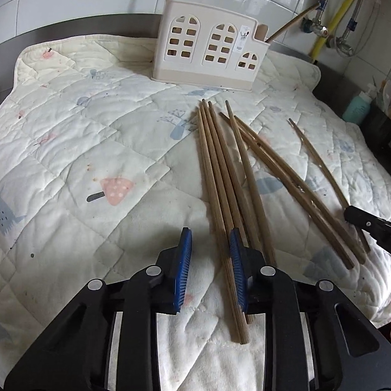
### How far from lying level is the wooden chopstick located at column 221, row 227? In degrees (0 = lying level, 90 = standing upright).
1°

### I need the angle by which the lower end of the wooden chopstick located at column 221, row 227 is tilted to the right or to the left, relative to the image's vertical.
right by 10°

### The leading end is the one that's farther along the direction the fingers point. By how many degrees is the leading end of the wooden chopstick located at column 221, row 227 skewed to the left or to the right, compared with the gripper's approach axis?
left by 9°

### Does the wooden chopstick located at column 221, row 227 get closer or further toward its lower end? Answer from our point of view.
closer

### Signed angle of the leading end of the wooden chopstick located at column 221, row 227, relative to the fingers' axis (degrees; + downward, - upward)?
-37

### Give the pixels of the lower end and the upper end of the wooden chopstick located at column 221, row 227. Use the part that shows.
column 242, row 344 and column 199, row 107

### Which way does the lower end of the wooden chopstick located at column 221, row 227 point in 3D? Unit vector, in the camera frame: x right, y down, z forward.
[0.09, 0.82, -0.57]

